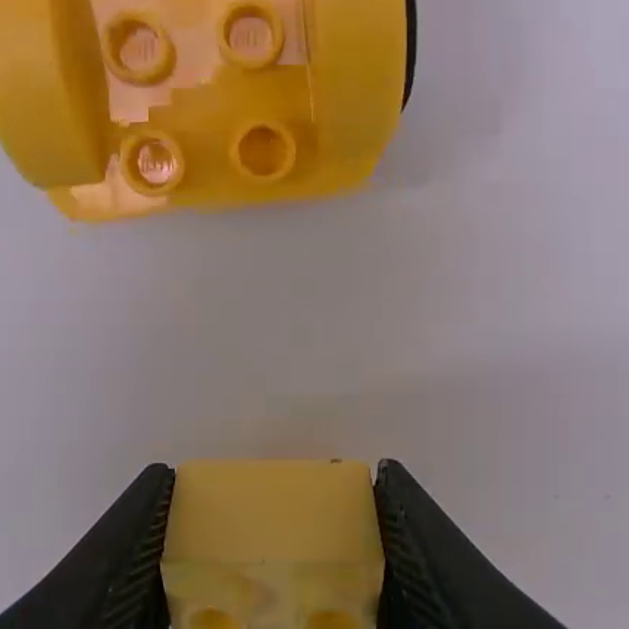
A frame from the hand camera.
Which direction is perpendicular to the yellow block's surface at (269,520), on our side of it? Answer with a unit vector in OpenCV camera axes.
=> [0.03, -0.82, -0.57]
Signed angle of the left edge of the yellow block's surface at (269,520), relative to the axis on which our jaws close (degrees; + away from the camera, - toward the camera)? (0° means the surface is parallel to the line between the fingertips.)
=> 0
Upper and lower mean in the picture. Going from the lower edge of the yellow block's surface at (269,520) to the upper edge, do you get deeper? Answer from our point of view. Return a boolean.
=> true
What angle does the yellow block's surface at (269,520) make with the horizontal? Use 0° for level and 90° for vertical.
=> 72°
